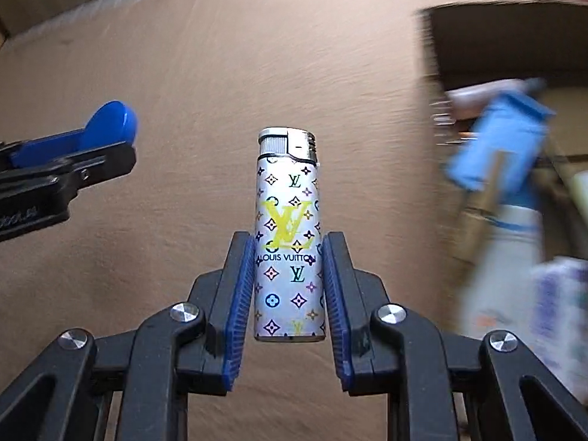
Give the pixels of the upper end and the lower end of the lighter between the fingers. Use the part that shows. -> (286, 127) and (290, 341)
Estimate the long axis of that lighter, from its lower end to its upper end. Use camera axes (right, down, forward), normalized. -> [-0.02, -0.96, 0.27]
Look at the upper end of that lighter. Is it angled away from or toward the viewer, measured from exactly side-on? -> away
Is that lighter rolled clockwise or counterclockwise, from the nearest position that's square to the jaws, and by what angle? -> CCW by 1°
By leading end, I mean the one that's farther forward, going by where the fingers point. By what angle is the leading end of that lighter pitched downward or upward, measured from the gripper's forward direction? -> up by 48°
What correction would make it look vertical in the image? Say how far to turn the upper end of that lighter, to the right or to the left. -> turn it right by 1°
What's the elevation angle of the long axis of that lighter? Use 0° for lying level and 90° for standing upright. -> 4°
